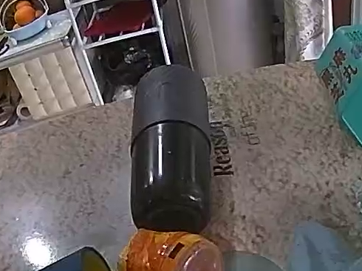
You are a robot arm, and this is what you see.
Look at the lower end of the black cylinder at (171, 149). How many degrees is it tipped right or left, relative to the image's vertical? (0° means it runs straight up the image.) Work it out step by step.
Ends: lower (173, 232); upper (172, 65)
Result: 0 deg.
